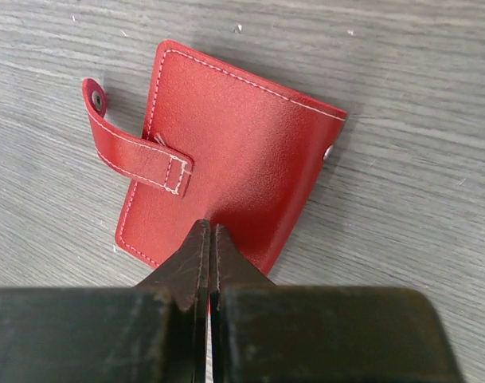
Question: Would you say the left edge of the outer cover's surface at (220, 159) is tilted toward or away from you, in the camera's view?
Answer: away

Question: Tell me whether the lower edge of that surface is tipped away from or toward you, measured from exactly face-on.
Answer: away

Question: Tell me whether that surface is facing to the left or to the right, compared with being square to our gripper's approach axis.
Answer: left

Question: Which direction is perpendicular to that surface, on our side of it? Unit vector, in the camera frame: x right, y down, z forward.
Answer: [-0.34, 0.24, -0.91]

